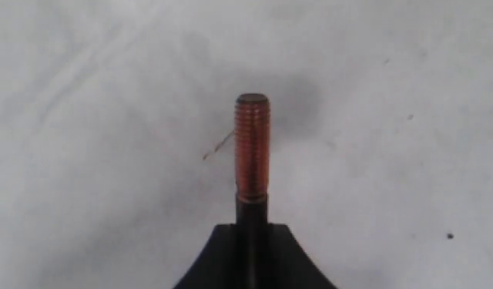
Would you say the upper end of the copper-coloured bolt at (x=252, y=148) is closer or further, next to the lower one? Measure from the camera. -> closer
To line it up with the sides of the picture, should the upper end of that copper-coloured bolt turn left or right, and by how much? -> 0 degrees
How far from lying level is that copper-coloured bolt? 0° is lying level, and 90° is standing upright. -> 8 degrees
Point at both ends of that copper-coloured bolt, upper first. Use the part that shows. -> (x=252, y=93) and (x=252, y=202)
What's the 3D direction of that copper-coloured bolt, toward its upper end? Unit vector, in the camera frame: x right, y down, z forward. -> (0.00, -0.96, -0.26)
